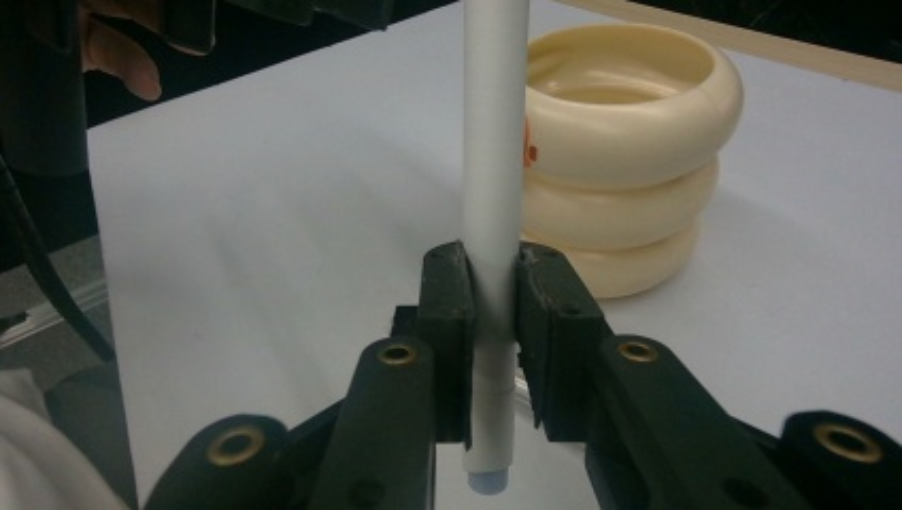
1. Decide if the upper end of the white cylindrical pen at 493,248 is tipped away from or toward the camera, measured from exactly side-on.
toward the camera
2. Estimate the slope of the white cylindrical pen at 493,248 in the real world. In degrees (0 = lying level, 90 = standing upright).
63 degrees
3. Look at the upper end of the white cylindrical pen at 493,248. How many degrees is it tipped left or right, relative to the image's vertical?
0 degrees
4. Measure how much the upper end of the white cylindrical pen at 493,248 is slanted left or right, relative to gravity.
5 degrees right
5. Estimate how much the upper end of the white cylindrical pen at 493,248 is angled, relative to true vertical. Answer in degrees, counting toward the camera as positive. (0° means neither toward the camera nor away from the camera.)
-27
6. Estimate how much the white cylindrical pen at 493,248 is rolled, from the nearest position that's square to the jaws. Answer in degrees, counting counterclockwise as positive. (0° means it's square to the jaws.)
2
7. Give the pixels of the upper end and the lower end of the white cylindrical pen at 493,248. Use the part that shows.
494,0 and 491,492
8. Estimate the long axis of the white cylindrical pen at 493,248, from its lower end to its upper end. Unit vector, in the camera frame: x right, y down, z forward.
(-0.02, -0.95, -0.32)
